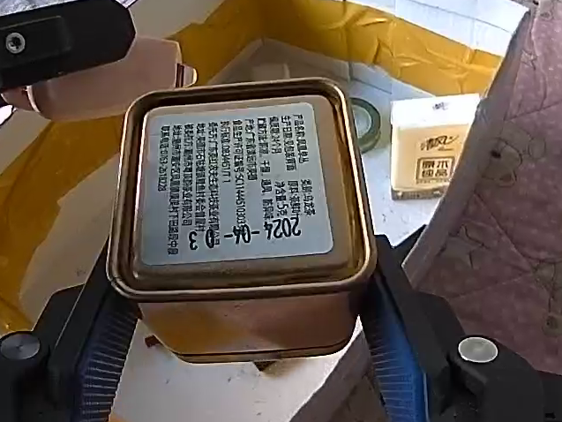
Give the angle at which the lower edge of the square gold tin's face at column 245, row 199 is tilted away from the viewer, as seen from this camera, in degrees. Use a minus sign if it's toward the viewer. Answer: -27
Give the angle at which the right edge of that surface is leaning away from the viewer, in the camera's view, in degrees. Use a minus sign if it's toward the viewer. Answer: -7
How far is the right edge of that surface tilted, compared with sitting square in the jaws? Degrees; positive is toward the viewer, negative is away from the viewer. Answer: 6
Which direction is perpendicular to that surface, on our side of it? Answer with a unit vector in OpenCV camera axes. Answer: x=-0.05, y=-0.43, z=-0.90
